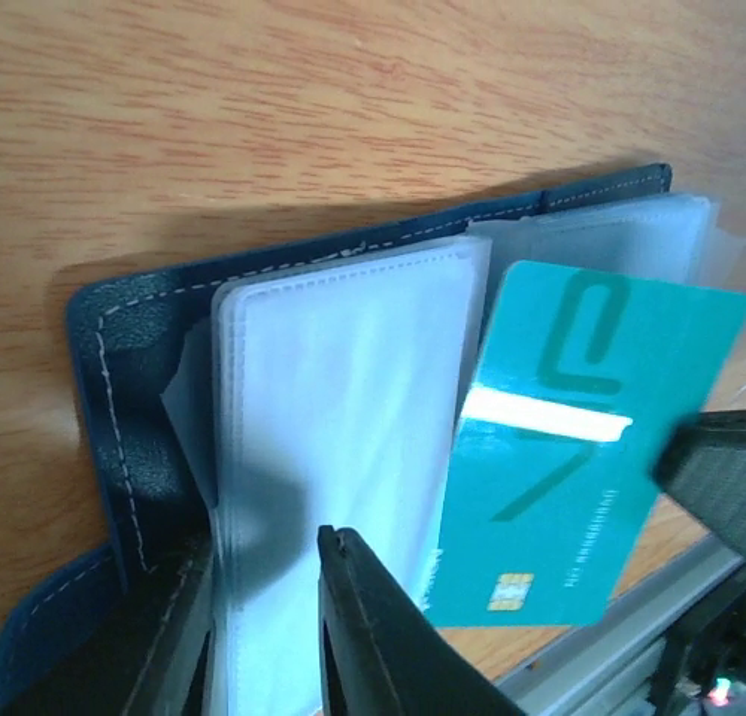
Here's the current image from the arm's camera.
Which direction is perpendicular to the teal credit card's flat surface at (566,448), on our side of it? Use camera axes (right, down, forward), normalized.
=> x=0.27, y=0.39, z=-0.88
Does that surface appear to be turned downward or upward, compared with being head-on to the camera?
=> Down
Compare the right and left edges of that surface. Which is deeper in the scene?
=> Right
